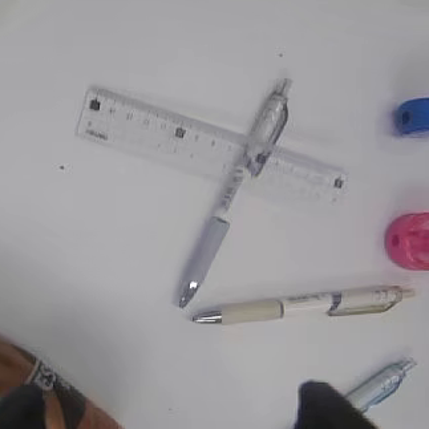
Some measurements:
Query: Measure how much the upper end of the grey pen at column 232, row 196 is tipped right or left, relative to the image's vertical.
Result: 27 degrees right
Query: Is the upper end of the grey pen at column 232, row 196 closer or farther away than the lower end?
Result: farther away
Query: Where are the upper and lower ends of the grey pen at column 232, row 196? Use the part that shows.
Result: column 290, row 80 and column 177, row 305
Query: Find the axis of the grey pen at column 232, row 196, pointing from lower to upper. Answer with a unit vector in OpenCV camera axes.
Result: [0.44, -0.87, 0.22]
